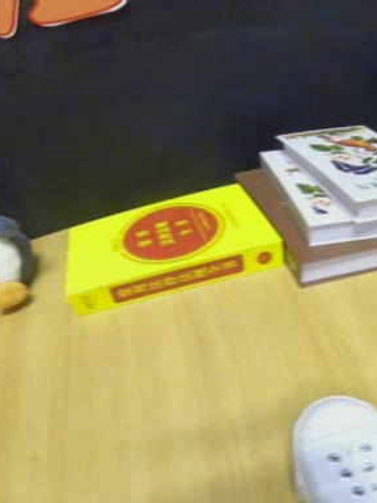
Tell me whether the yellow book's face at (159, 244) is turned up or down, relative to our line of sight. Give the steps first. Normal (right, down, forward): (-0.20, -0.80, -0.56)
Result: Up.
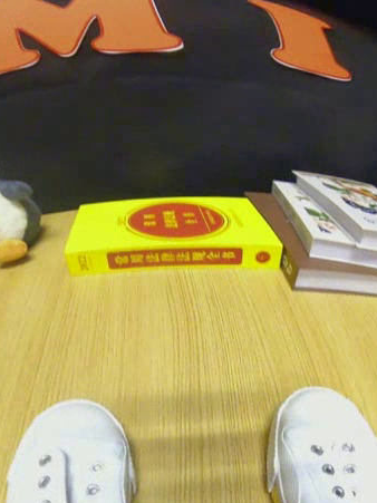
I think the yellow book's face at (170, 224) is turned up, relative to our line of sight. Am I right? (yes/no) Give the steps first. Normal (right, down, forward): (-0.01, -0.86, -0.50)
Result: Yes.
